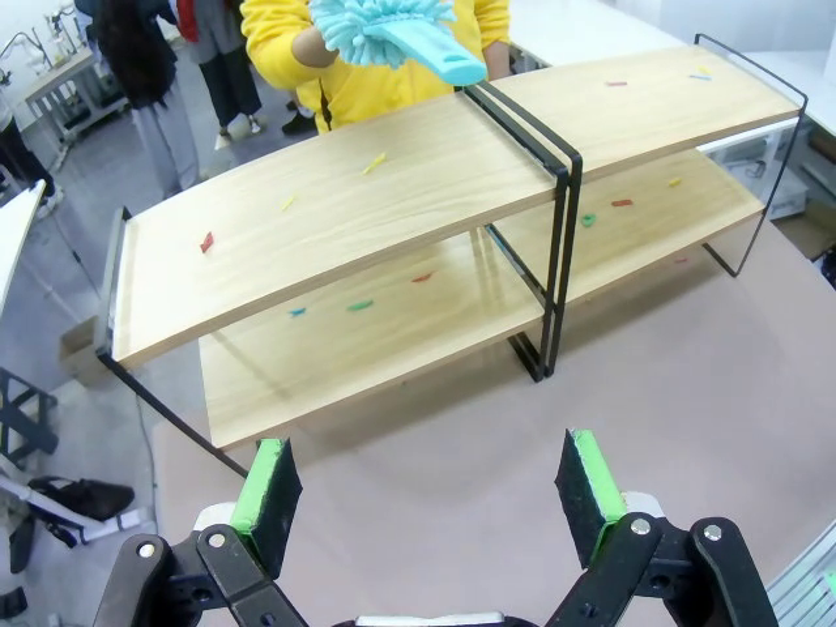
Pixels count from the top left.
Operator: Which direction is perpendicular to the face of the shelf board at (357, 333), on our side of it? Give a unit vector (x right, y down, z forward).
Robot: x=-0.14, y=-0.59, z=-0.80
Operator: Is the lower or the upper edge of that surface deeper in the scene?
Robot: upper
